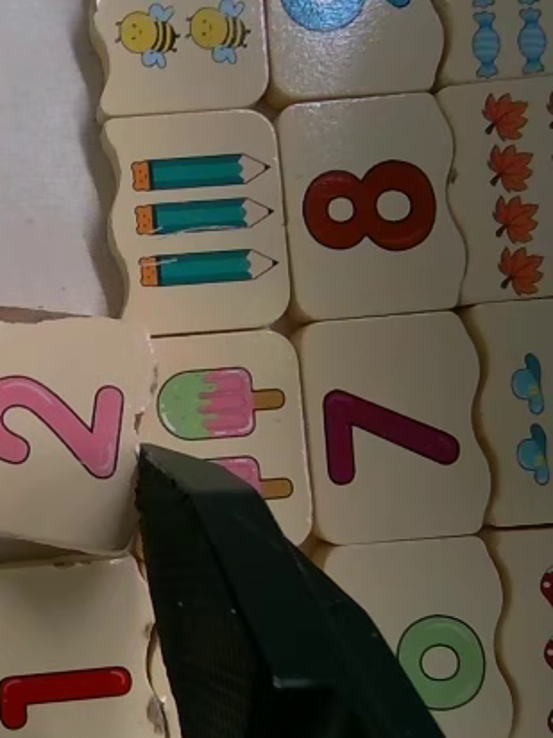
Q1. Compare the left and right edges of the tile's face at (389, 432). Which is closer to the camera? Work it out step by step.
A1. Normal (right, down, forward): (0.38, -0.06, -0.92)
Result: Left

